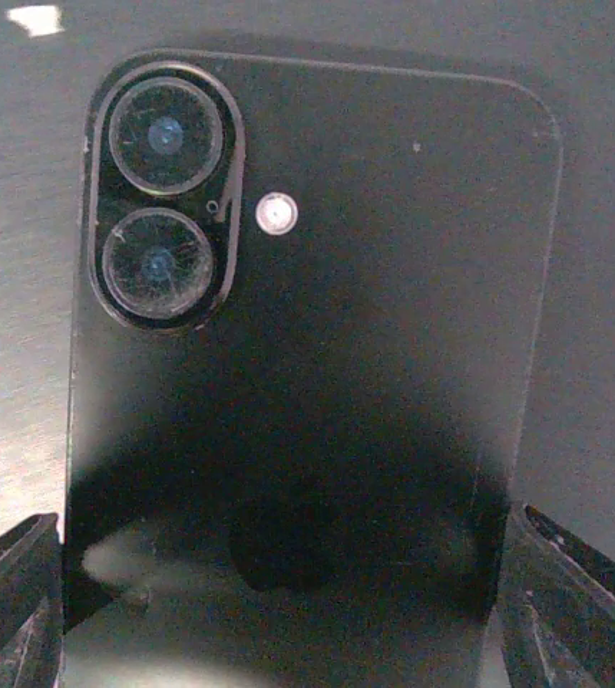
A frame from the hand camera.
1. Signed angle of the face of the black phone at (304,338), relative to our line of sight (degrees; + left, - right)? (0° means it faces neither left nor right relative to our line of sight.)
-6
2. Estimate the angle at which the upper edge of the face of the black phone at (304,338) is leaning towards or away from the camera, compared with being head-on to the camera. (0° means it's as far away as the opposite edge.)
towards the camera by 4 degrees
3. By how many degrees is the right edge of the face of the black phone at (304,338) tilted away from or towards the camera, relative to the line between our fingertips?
away from the camera by 3 degrees
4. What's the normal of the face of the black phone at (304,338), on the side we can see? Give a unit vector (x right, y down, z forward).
(0.10, 0.08, -0.99)
